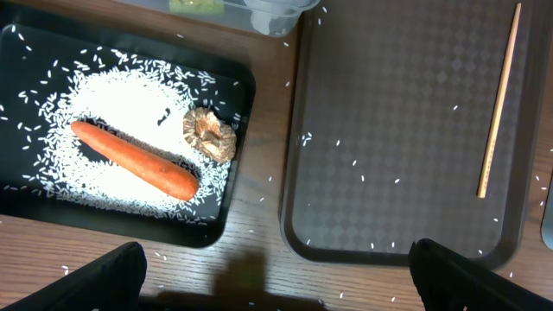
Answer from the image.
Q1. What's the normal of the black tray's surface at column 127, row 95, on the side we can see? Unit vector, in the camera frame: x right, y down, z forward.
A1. [0.10, 0.05, -0.99]

